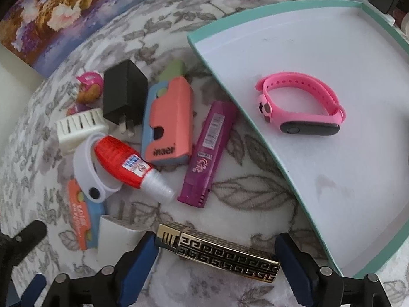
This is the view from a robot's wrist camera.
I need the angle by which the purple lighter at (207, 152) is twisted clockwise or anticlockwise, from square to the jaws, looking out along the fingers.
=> Clockwise by 20°
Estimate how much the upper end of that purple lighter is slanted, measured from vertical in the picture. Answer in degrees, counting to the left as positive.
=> -20
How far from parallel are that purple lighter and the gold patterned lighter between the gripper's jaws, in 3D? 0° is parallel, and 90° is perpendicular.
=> 89°
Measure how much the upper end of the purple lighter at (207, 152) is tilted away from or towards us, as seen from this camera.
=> Away by 10°
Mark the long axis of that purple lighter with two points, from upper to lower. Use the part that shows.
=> (227, 101) and (189, 204)
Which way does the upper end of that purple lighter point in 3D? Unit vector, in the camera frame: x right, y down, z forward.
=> (0.34, -0.93, 0.16)
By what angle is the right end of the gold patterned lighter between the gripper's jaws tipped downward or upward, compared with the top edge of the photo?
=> Down by 19°
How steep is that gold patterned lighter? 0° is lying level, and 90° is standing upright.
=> 4°
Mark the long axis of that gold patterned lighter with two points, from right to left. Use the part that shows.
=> (278, 271) and (157, 229)
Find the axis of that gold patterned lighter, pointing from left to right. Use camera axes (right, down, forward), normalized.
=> (0.93, 0.27, -0.25)
